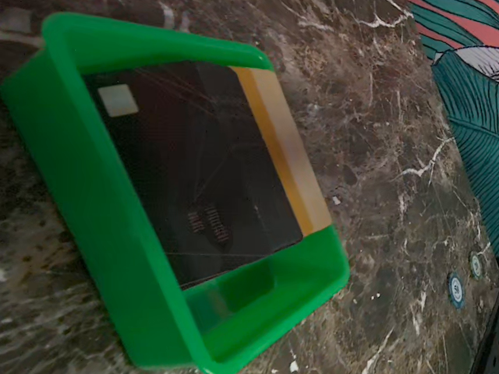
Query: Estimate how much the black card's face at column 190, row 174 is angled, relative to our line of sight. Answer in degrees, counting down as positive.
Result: -2
